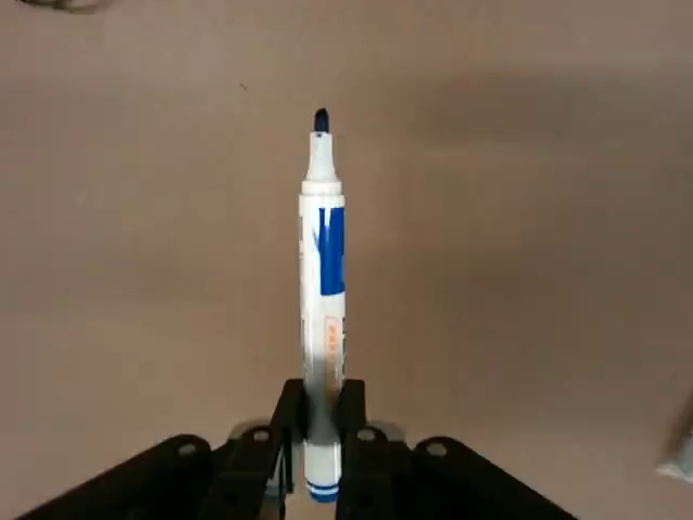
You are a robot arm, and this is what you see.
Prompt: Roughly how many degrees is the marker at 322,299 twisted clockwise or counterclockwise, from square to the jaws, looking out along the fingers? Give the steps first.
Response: Ends: lower 322,502; upper 322,108
Axis, upper to lower (right, down, forward): x=-0.01, y=0.99, z=0.16
Fingers: x=0.02, y=-0.11, z=0.99
Result: 1 degree clockwise

